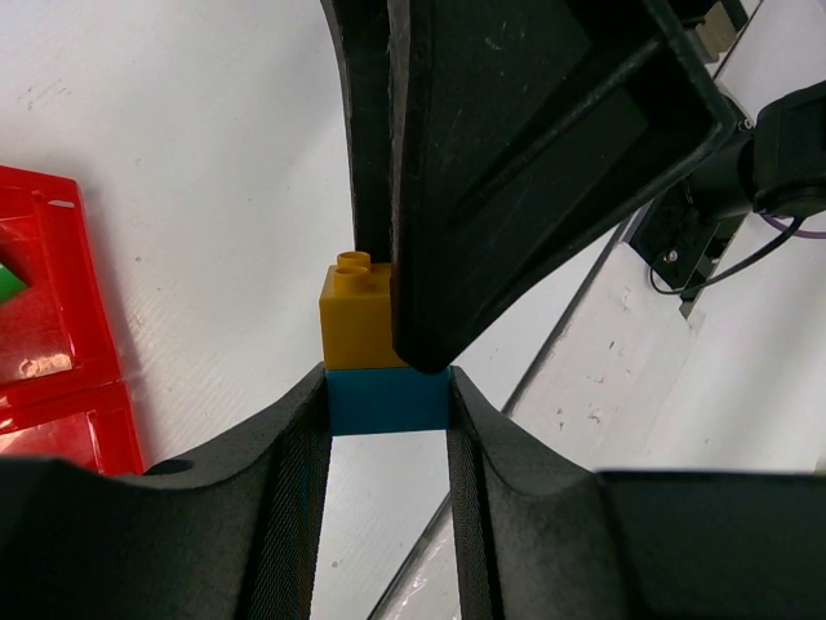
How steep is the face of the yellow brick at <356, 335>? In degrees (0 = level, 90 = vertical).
27 deg
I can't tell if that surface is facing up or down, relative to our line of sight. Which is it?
down
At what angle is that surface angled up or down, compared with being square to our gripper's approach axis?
29 deg up
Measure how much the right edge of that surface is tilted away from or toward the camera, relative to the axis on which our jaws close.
6 deg away
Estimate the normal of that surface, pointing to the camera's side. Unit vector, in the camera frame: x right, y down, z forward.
[0.09, 0.35, -0.93]
